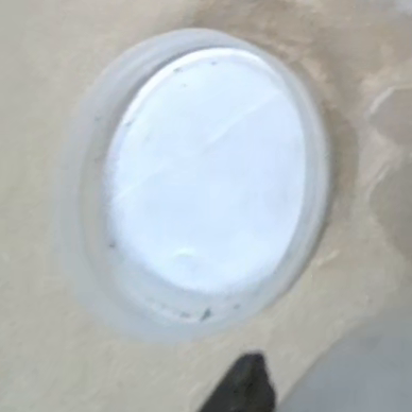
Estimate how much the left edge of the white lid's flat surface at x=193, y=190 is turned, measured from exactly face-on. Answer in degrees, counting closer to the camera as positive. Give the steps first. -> Normal (right, down, forward): x=-0.57, y=-0.04, z=-0.82
Result: -35
